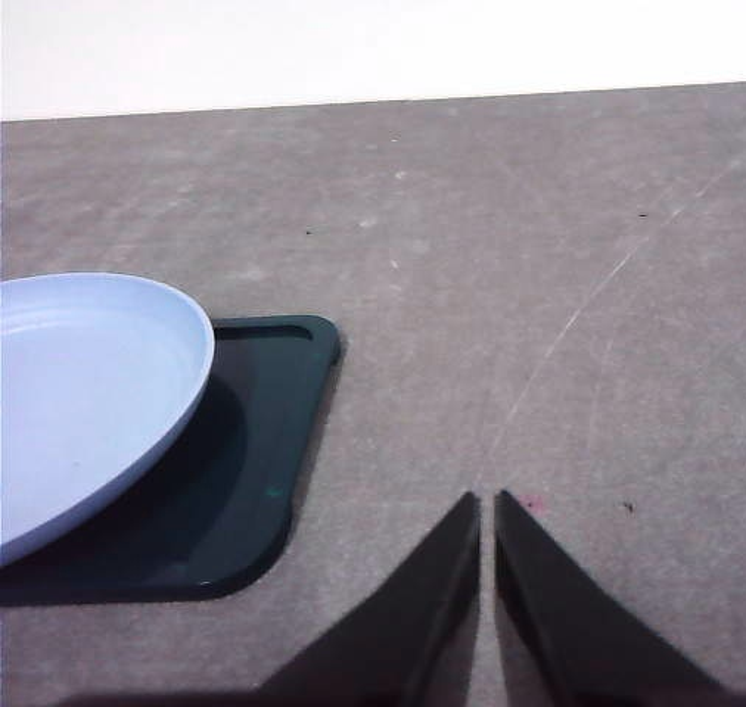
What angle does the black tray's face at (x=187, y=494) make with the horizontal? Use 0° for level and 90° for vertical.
1 degree
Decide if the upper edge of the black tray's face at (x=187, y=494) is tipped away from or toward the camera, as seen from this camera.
away
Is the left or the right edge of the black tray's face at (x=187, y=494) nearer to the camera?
right
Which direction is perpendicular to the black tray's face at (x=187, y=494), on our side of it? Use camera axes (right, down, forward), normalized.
[-0.15, -0.80, -0.58]
